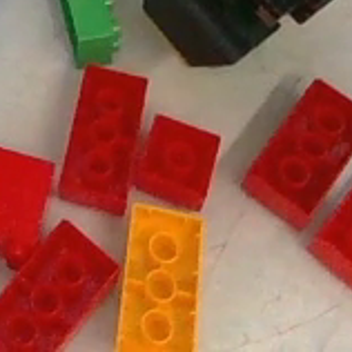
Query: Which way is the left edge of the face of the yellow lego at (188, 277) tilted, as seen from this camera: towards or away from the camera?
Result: Towards.
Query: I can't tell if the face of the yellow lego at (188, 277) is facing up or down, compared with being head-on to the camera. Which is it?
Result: Up.
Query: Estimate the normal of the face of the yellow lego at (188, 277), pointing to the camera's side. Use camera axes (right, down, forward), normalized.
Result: (0.15, -0.32, -0.94)
